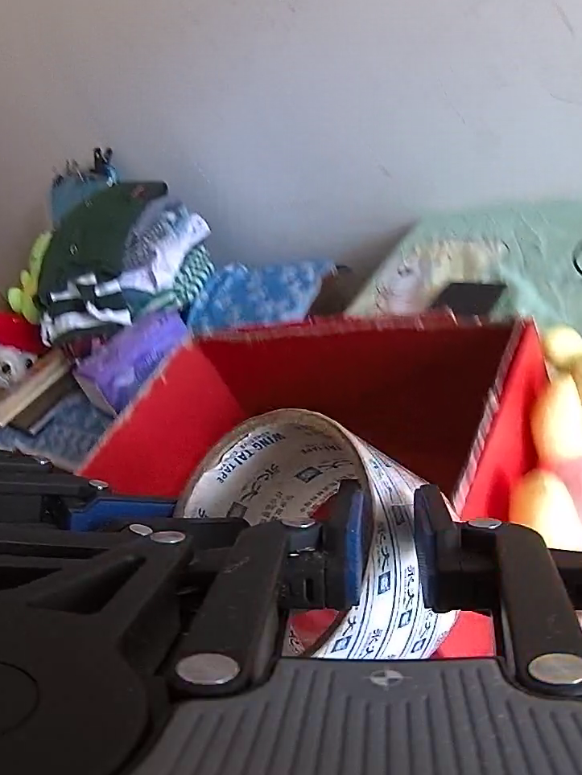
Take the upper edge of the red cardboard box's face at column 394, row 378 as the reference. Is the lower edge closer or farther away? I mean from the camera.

farther away

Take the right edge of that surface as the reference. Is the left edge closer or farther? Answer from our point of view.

farther

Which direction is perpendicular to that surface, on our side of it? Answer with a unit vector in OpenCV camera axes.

x=-0.48, y=0.69, z=-0.55

